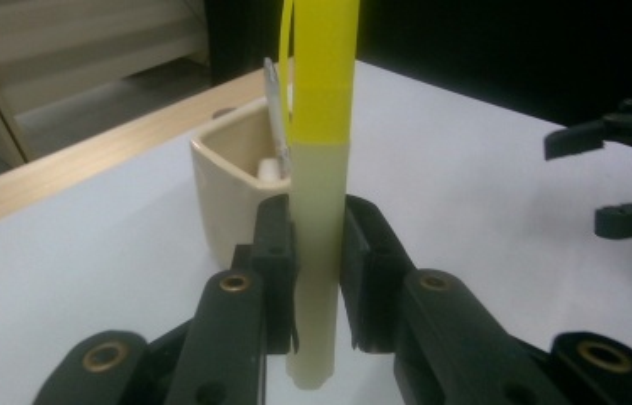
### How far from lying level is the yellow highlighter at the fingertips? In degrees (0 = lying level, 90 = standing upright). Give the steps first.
Ends: upper [326, 0]; lower [312, 389]
Axis, lower to upper (right, down, forward): x=0.03, y=-0.94, z=-0.35
Up: x=0.10, y=-0.74, z=-0.67
Result: 68°.

